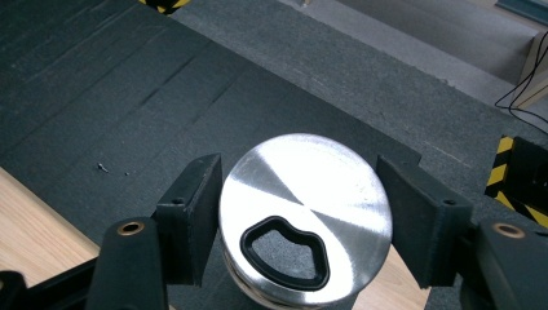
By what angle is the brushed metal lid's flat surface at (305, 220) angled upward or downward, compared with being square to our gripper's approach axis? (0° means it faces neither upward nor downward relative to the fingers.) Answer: Up by 41 degrees.
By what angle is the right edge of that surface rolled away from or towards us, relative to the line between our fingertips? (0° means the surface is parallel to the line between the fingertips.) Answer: Away by 3 degrees.
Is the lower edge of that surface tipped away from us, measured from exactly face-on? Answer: No.
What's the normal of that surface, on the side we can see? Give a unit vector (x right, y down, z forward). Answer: (0.06, -0.40, -0.92)
